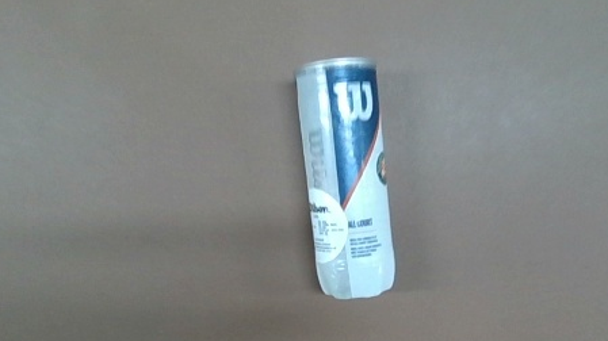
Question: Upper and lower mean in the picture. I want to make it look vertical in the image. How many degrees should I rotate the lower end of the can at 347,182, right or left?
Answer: Turn it left by 6 deg.

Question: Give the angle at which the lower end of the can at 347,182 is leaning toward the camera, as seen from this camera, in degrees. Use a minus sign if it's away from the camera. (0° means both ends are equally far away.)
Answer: -5

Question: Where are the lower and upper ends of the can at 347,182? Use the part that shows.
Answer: 358,297 and 335,58

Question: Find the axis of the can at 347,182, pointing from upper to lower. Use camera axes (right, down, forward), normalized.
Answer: (0.11, 0.99, 0.05)

